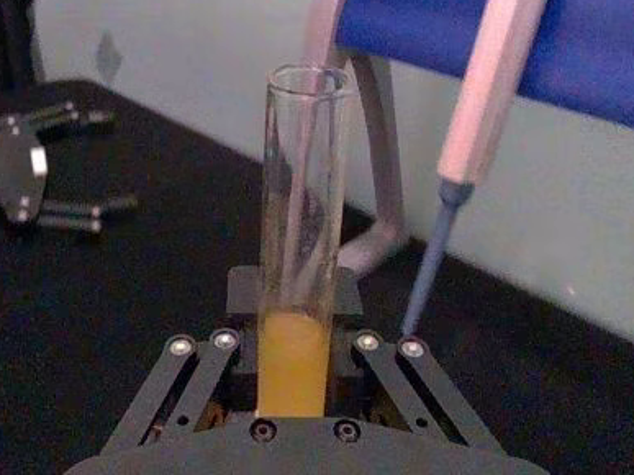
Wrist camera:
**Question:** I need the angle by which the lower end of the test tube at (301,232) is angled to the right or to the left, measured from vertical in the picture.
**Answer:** Left by 3 degrees

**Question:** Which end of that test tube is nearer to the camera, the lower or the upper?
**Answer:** Upper

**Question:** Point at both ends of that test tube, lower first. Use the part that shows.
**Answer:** (291,418) and (309,66)

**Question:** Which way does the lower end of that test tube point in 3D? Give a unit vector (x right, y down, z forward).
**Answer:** (-0.06, 0.83, 0.55)

